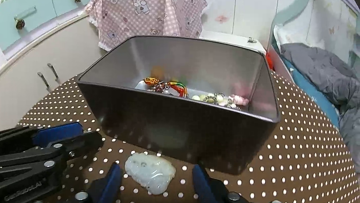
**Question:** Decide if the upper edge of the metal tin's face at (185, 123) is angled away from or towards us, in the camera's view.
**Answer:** Towards.

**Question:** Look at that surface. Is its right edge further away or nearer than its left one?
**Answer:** Nearer.

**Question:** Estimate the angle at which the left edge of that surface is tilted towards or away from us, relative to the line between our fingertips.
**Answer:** 23 deg away.

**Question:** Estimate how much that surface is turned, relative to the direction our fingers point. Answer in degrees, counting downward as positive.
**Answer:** 38

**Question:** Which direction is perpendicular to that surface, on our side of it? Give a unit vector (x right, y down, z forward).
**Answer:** (-0.30, 0.63, -0.72)

